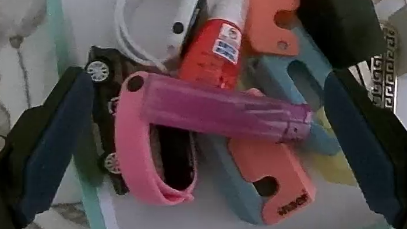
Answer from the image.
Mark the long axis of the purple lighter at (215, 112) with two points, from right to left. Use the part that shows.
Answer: (311, 127) and (121, 90)
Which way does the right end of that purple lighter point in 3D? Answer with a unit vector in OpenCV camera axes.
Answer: [0.91, 0.18, 0.38]
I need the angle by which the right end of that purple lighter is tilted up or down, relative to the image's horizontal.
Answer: 11 degrees down.
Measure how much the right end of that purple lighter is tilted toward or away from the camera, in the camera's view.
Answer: 26 degrees away.
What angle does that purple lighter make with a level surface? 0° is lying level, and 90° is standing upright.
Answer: 18 degrees.
